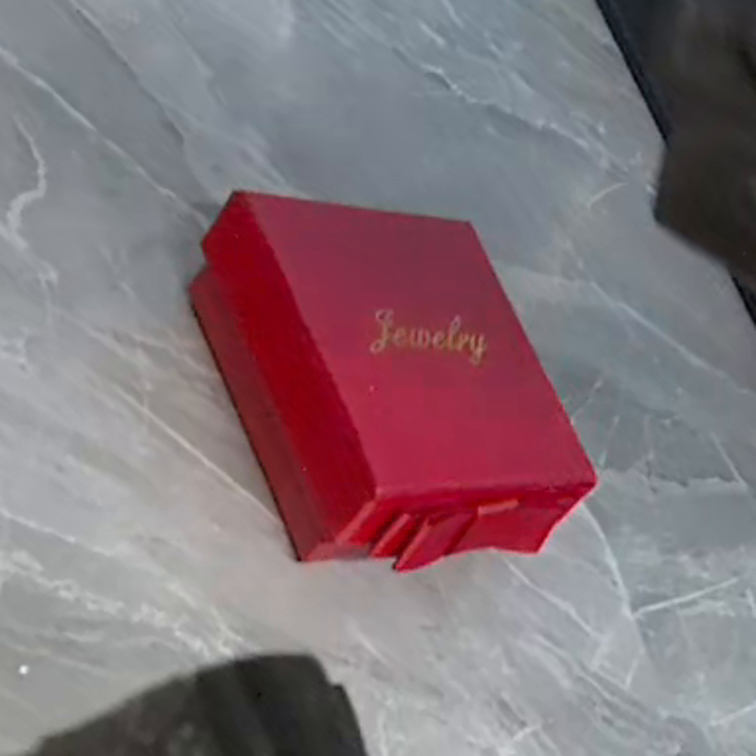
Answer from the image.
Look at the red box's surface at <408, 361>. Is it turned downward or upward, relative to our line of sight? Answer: upward
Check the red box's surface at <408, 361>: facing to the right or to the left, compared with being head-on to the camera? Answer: to the right
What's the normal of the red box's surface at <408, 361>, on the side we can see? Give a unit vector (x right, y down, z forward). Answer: (0.55, -0.59, -0.58)
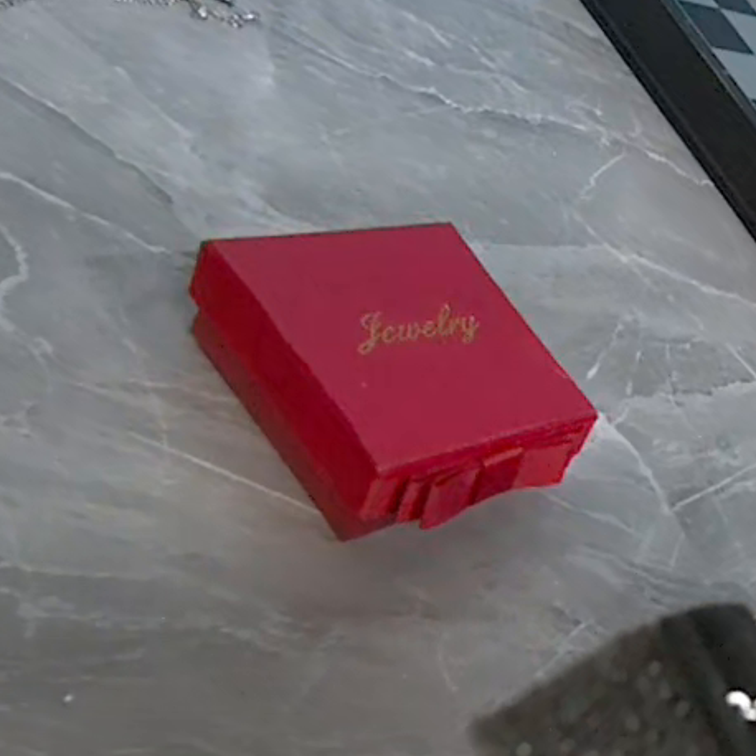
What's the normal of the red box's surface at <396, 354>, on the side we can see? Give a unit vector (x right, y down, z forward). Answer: (0.31, -0.68, -0.66)
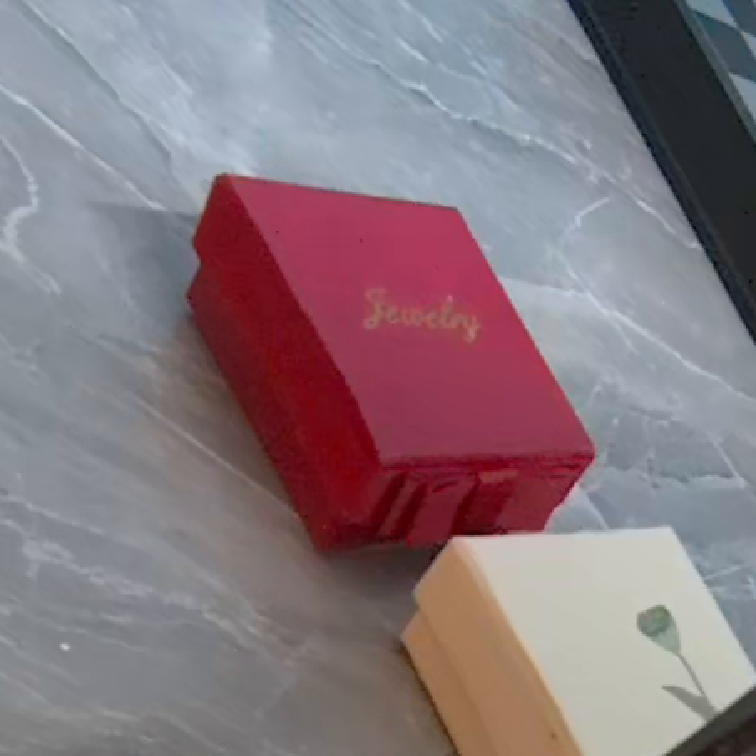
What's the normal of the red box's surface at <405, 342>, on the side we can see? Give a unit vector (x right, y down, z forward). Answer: (0.47, -0.70, -0.53)
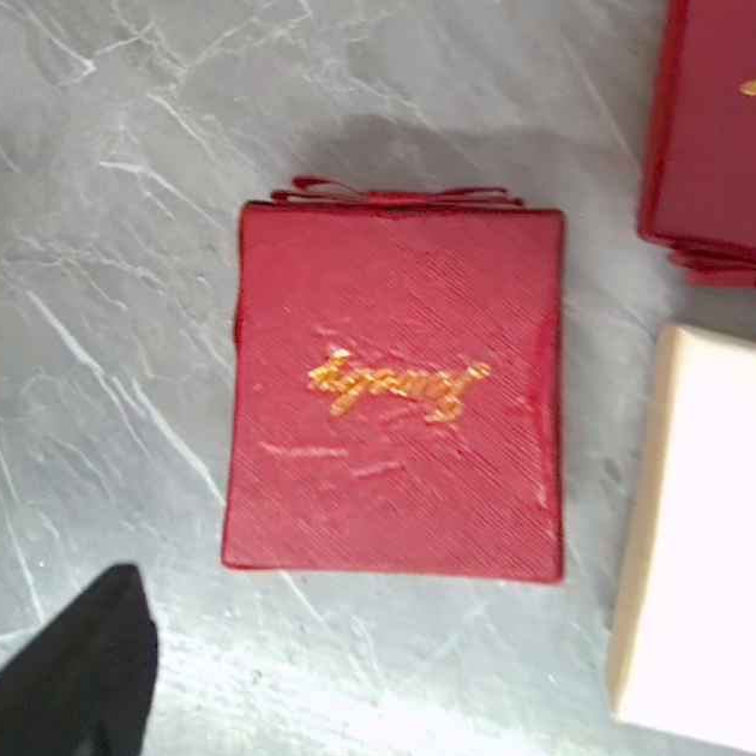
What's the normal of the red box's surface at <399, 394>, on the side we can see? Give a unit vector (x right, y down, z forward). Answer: (-0.16, 0.12, -0.98)
